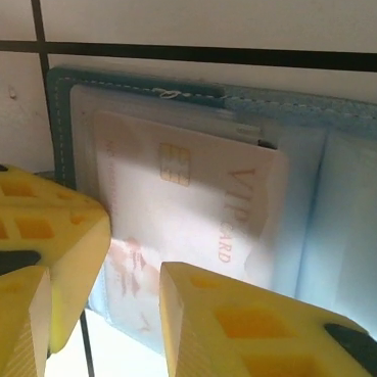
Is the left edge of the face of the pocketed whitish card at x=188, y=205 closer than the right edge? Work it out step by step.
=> Normal (right, down, forward): x=-0.43, y=0.46, z=-0.78
Result: No
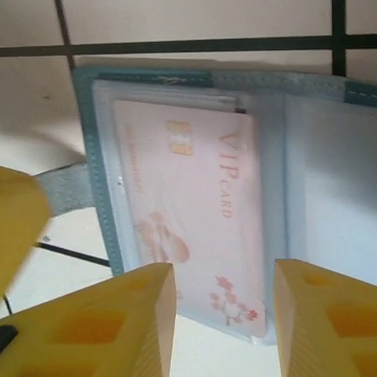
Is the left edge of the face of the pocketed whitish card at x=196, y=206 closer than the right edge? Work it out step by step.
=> Normal (right, down, forward): x=-0.51, y=0.45, z=-0.73
Result: No
